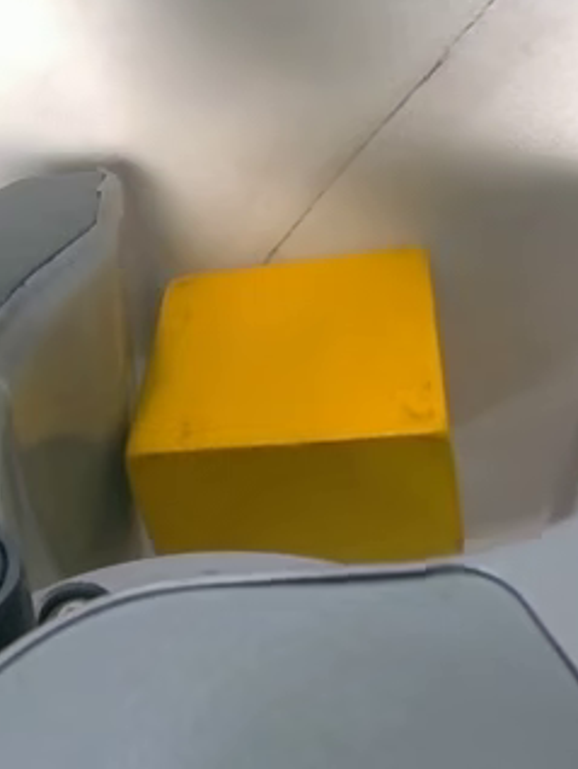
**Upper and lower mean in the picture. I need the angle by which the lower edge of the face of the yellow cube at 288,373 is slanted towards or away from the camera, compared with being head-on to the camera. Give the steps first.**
Normal (right, down, forward): [-0.15, -0.75, -0.65]
Result: 50 degrees towards the camera

